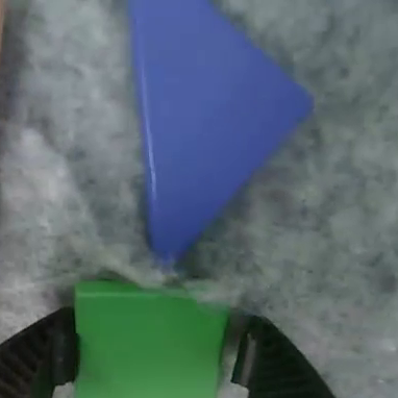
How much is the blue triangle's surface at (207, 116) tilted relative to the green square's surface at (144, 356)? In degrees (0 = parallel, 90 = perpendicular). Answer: 3 degrees
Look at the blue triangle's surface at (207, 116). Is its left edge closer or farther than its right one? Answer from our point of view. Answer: closer
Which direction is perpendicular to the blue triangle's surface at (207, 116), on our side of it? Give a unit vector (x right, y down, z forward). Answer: (0.22, 0.22, -0.95)
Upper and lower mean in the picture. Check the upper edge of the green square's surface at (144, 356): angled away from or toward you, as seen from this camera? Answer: toward
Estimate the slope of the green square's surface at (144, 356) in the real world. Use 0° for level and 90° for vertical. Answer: 2 degrees
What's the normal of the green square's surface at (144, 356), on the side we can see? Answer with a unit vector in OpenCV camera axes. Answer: (0.22, 0.27, -0.94)
